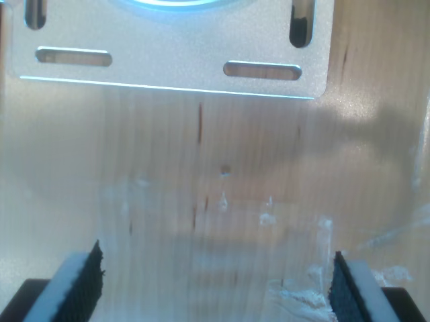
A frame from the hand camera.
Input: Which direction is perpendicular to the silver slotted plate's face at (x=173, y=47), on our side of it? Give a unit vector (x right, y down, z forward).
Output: x=-0.05, y=0.13, z=-0.99
